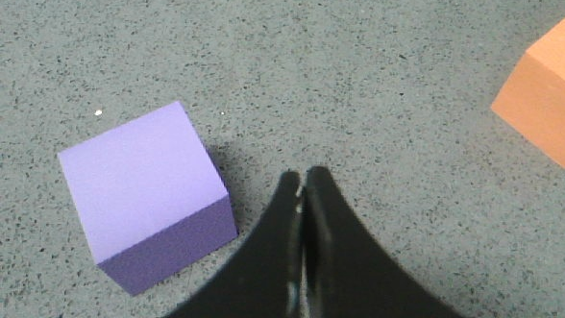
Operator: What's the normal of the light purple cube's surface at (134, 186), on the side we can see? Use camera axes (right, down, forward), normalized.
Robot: [0.01, -0.43, -0.90]
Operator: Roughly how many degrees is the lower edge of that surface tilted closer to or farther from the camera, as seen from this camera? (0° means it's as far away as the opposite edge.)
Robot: 24° closer
